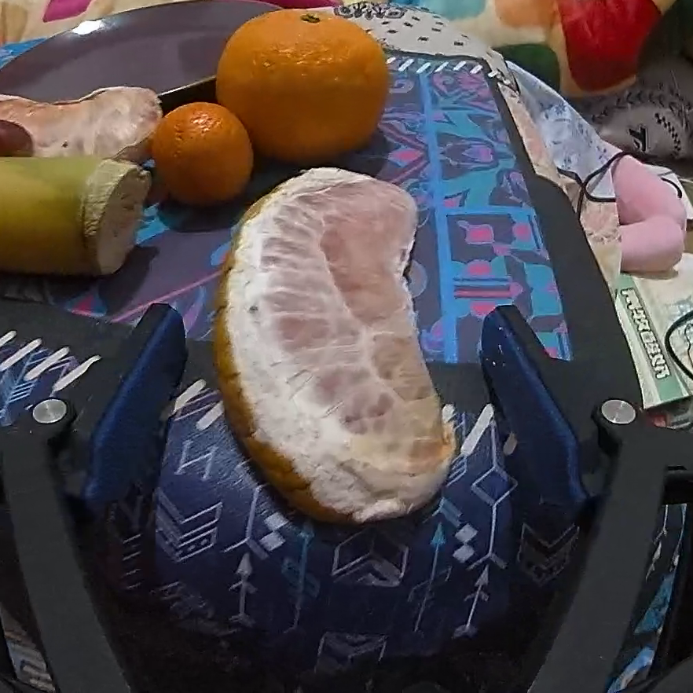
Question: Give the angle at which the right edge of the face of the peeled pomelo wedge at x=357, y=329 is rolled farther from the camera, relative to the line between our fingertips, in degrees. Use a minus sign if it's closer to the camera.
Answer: 19

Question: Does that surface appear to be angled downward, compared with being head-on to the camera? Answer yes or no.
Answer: No.

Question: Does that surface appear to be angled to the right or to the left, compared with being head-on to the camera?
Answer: To the right.

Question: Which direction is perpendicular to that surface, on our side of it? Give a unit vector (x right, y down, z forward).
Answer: (0.35, -0.54, -0.77)

